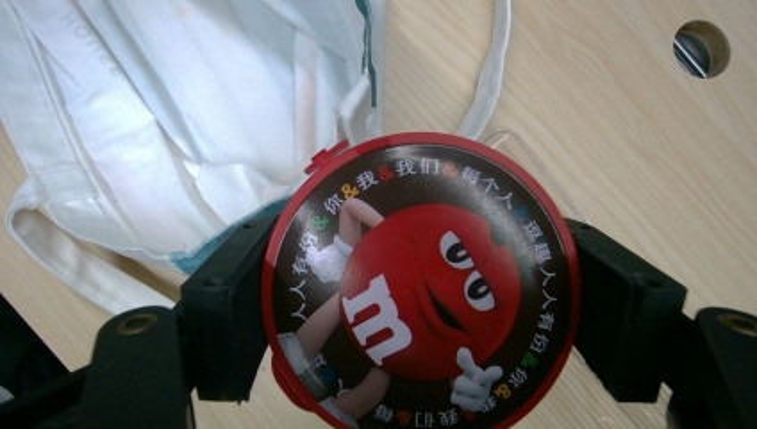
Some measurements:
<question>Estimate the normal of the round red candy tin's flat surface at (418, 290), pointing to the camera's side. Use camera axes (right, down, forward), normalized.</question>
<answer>(0.01, 0.04, -1.00)</answer>
